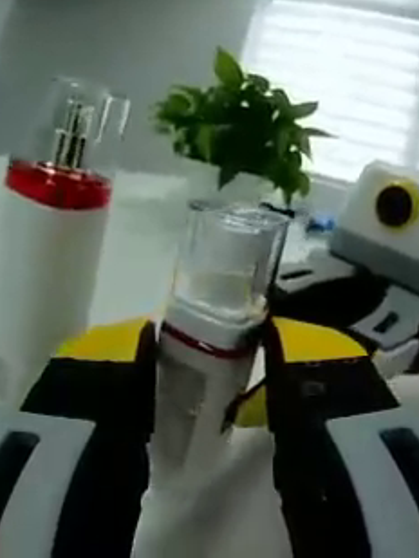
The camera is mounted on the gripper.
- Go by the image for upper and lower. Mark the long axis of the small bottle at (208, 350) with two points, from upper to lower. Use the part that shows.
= (240, 205) and (170, 490)
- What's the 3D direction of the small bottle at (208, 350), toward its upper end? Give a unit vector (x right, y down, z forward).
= (0.20, -0.94, -0.29)
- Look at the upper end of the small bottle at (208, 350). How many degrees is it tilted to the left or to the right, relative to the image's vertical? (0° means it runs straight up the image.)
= to the right by 14 degrees
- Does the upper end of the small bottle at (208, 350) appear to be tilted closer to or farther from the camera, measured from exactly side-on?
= closer to the camera
